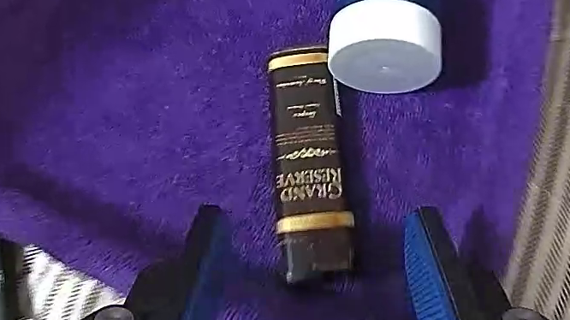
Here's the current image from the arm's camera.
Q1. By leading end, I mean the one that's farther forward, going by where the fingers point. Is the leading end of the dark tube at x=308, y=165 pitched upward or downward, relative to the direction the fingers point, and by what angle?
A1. 46° upward

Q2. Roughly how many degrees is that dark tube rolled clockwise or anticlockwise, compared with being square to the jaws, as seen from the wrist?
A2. 6° anticlockwise

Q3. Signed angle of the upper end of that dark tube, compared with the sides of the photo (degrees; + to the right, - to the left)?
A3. -4

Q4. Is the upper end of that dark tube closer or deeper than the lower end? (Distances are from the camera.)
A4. deeper

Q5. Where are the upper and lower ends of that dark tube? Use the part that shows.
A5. x=301, y=47 and x=317, y=283

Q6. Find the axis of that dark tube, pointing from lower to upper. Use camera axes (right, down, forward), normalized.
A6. [-0.04, -0.93, 0.36]

